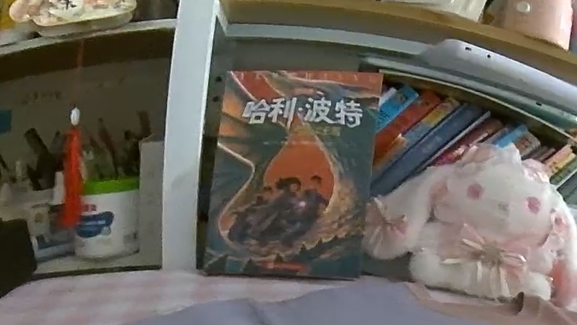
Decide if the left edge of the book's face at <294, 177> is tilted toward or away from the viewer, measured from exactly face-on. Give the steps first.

Normal (right, down, forward): (-0.17, -0.24, -0.96)
Result: away

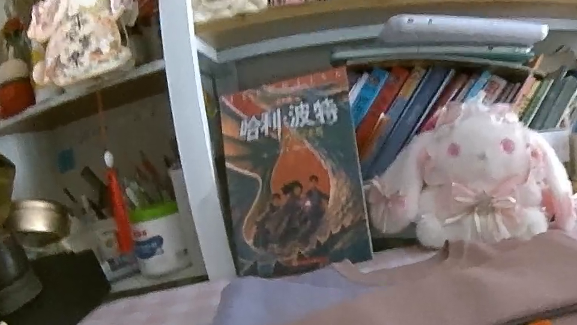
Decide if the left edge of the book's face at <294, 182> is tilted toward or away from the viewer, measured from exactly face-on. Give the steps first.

Normal (right, down, forward): (-0.33, -0.14, -0.93)
Result: away

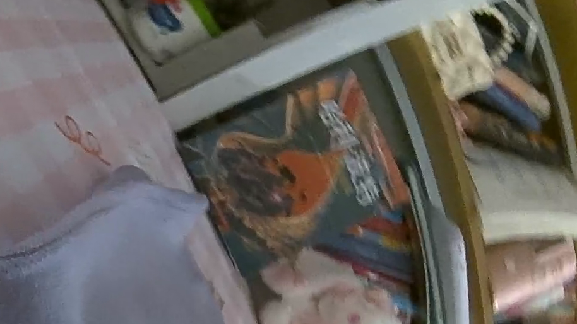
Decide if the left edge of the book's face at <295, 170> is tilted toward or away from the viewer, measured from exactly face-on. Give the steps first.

Normal (right, down, forward): (0.20, -0.10, -0.97)
Result: toward

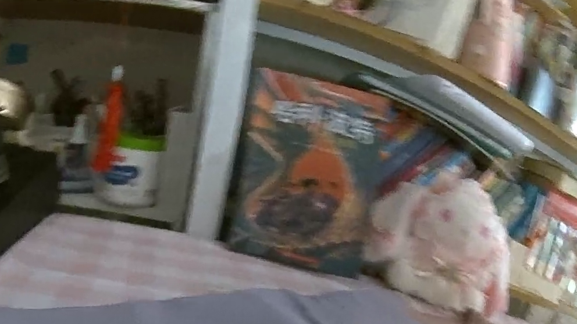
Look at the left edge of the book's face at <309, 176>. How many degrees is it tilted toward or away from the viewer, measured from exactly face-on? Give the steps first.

Normal (right, down, forward): (0.06, -0.16, -0.98)
Result: toward by 6 degrees

